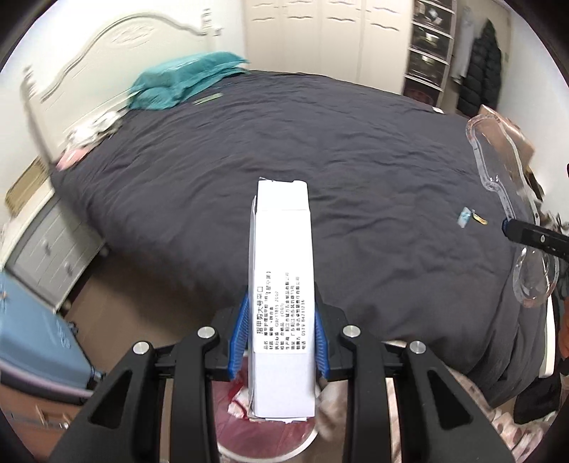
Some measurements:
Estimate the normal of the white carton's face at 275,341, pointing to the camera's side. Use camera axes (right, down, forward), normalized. x=-0.03, y=-0.49, z=-0.87
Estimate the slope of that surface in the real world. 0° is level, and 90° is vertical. 10°
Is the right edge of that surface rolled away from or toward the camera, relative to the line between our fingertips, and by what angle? toward by 3°
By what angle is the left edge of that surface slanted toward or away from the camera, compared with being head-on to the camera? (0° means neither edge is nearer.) away by 4°
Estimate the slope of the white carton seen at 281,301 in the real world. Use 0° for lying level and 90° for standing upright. 10°
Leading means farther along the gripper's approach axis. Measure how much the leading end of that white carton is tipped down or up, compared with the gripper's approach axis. up by 47°
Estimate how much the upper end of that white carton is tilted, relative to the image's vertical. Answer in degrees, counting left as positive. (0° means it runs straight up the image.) 0
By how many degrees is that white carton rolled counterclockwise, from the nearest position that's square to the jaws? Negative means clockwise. 0
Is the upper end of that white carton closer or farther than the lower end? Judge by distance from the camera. farther
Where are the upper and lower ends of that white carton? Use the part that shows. 281,179 and 281,420
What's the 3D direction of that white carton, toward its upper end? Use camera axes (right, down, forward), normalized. x=-0.01, y=-0.87, z=0.49
